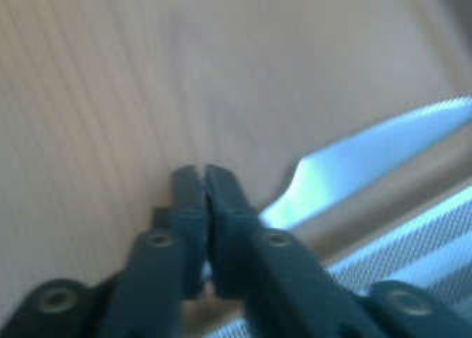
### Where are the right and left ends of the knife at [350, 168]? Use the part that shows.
[469, 96] and [262, 222]

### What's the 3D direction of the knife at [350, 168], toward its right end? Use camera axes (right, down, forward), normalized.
(0.83, -0.48, 0.29)

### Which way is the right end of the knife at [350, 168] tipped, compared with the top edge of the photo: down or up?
up

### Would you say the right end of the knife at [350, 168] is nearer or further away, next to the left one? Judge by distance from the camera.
further away

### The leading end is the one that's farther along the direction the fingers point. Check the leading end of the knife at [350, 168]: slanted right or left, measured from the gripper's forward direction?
right

